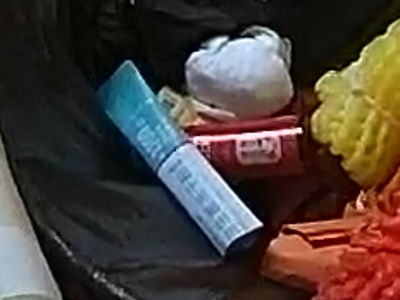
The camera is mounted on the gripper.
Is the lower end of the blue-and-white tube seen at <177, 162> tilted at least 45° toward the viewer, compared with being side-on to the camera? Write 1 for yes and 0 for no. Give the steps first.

Ends: lower <249, 250>; upper <107, 72>
Axis, upper to lower (right, down, forward): x=0.53, y=0.66, z=-0.52
Result: 0

